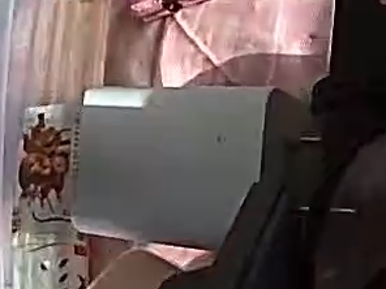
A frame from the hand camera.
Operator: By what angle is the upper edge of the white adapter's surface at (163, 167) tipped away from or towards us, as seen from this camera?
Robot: 7° away
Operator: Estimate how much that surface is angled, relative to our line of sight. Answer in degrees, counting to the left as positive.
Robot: 35
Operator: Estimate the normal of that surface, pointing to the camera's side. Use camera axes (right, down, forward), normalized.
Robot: (-0.54, -0.12, -0.83)
